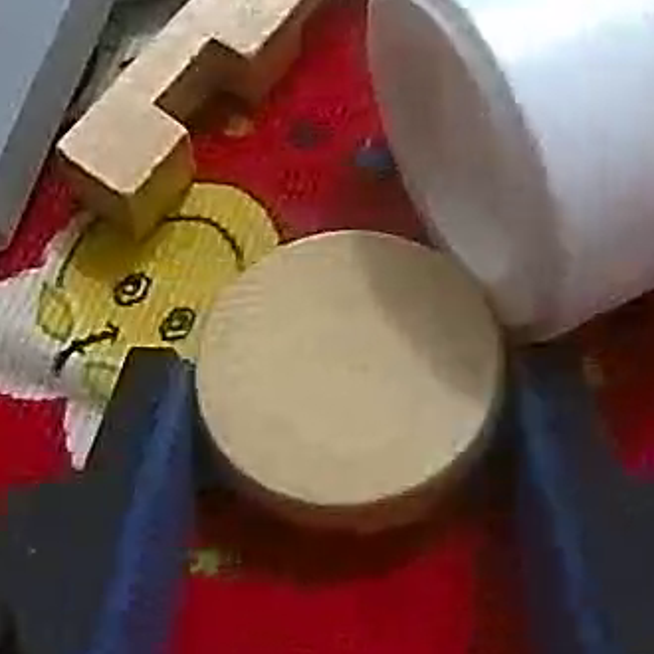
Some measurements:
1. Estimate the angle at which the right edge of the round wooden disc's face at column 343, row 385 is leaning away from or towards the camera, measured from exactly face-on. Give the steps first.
Normal (right, down, forward): x=-0.11, y=-0.39, z=-0.91
Result: 6 deg towards.
